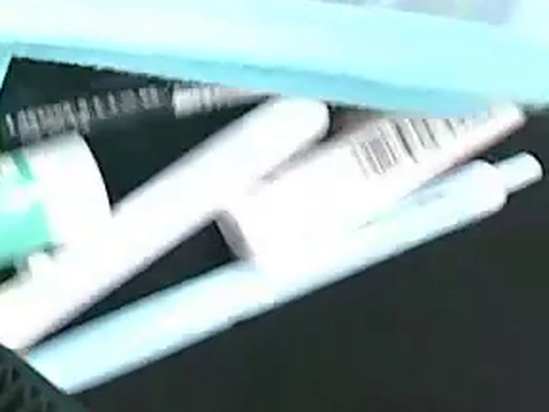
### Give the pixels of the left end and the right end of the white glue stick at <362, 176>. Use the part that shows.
<226, 238> and <517, 105>

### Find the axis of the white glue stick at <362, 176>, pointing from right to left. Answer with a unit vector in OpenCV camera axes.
x=-0.85, y=0.41, z=-0.34

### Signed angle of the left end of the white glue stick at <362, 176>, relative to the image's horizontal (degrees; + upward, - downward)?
-24

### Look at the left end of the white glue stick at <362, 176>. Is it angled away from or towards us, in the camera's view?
Towards

